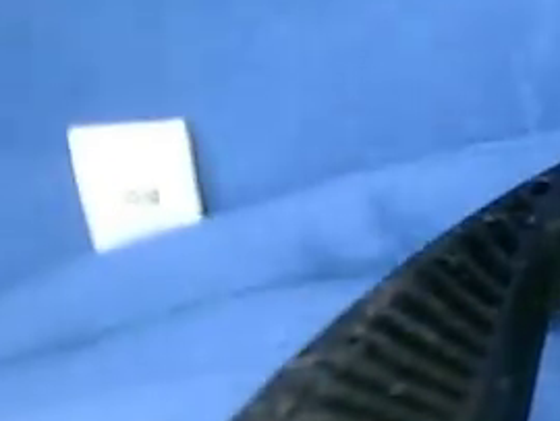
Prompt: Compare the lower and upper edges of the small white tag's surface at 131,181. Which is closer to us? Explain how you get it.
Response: Normal (right, down, forward): [-0.32, 0.46, -0.83]
Result: Upper

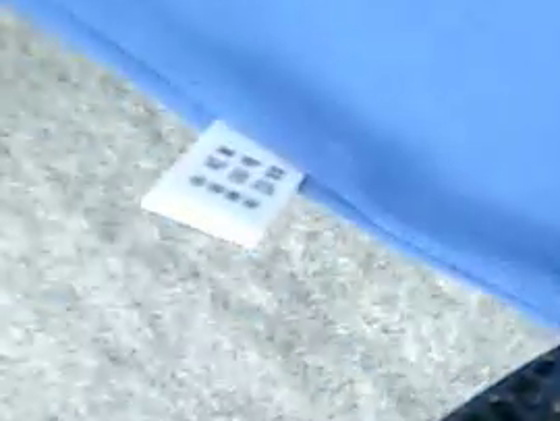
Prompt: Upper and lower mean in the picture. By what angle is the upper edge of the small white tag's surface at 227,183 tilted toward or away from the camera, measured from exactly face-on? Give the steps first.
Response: Normal (right, down, forward): [0.25, -0.61, -0.76]
Result: Away by 40°

